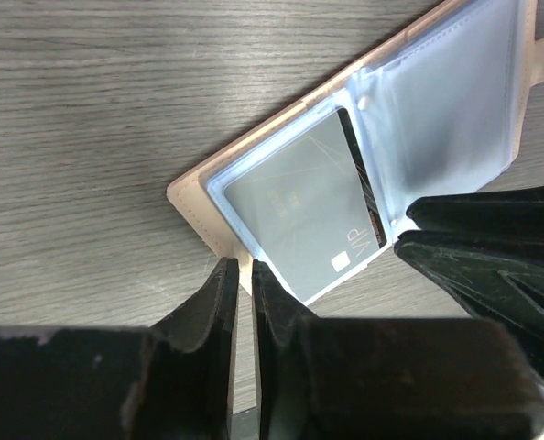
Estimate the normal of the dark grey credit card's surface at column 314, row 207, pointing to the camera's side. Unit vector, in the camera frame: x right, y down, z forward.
x=0.39, y=0.50, z=-0.77
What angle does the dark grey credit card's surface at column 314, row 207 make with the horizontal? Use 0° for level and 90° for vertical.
4 deg
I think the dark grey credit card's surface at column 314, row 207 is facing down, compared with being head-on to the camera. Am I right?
yep
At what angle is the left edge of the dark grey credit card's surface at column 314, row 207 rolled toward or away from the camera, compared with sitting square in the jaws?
20 deg toward
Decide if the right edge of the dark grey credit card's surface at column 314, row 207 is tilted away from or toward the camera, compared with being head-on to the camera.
away
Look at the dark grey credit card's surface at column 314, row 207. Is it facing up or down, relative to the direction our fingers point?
up
